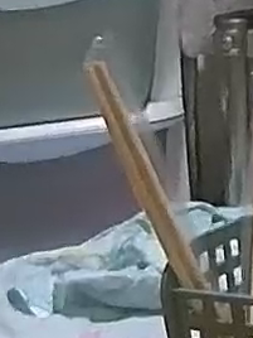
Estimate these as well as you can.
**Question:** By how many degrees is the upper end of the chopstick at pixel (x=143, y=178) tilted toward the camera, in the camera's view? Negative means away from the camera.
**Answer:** 5

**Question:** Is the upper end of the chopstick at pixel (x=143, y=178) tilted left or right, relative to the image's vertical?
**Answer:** Left.

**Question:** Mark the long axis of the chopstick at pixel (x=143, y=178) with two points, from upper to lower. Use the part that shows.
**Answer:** (x=92, y=58) and (x=200, y=295)

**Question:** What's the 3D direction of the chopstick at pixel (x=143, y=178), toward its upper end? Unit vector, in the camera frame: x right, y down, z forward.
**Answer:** (-0.44, -0.90, -0.07)

